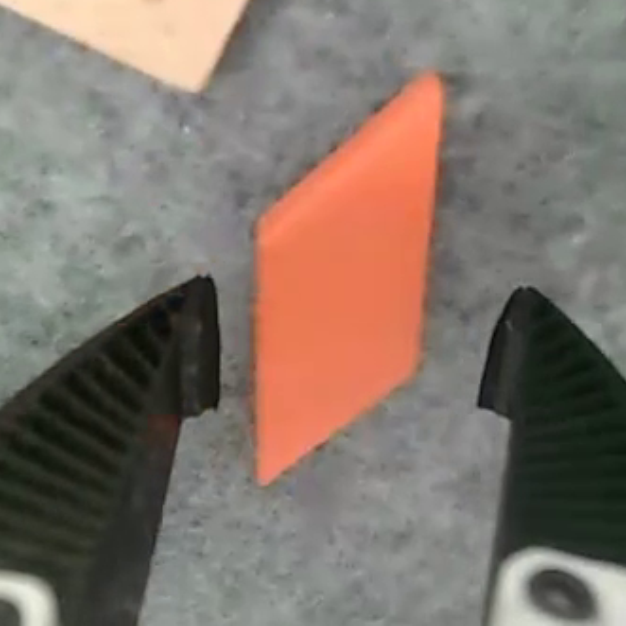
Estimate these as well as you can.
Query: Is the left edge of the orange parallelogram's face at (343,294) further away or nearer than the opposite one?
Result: nearer
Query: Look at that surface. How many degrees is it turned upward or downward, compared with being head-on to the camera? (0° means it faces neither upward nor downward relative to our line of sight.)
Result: down by 36 deg
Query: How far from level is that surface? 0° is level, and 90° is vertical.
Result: 10 deg
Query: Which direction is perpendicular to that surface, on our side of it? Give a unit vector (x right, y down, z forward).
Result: [0.19, 0.59, -0.78]
